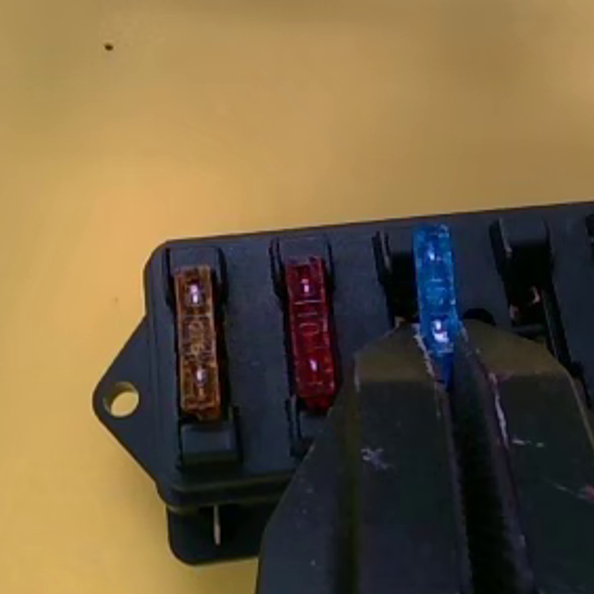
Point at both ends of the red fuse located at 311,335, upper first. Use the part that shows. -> 303,258 and 318,413
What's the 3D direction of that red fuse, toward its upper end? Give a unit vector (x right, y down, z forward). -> x=-0.08, y=-0.92, z=0.38
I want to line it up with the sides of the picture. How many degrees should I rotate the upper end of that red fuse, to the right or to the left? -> turn it 6° right
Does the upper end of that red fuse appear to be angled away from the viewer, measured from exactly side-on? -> yes
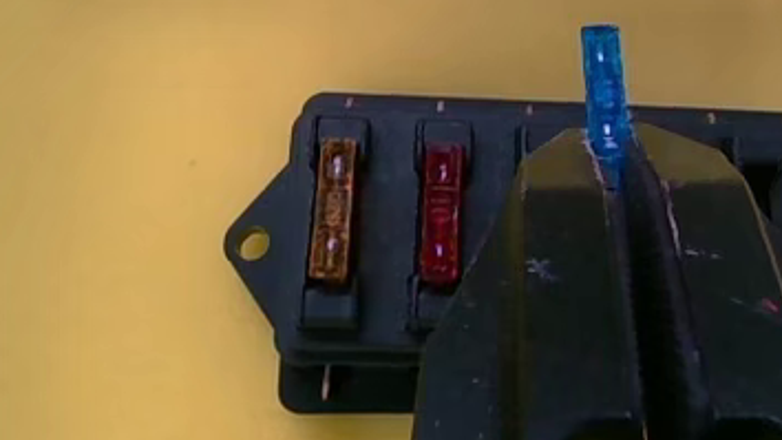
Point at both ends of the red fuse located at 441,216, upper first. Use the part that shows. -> 444,145 and 438,288
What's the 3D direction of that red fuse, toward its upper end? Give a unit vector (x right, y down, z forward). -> x=0.05, y=-0.98, z=0.20
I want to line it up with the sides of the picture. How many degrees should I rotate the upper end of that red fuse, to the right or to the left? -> turn it 2° left
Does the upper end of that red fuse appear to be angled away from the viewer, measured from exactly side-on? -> yes
